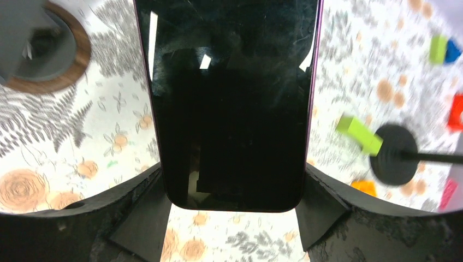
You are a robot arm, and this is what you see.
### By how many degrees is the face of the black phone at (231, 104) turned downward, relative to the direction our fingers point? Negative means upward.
-26

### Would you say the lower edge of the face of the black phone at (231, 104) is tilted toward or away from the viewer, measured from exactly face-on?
away from the viewer

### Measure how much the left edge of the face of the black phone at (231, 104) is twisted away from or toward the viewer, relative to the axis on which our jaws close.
away from the viewer by 2°

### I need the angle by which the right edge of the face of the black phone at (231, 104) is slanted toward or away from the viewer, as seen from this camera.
toward the viewer by 3°

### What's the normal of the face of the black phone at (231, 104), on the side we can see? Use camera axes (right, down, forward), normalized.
x=-0.05, y=0.39, z=-0.92

